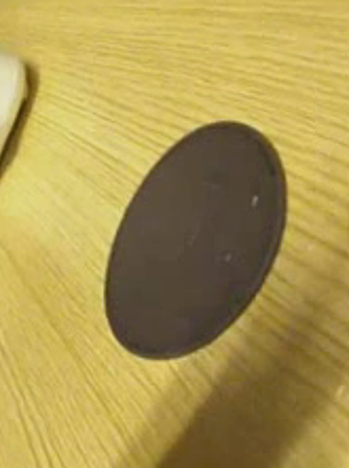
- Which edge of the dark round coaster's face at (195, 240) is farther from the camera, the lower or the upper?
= the upper edge
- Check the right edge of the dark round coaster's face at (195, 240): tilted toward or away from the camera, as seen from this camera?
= toward the camera
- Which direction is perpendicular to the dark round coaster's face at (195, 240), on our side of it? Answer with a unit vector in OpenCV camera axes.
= (-0.74, -0.34, -0.57)
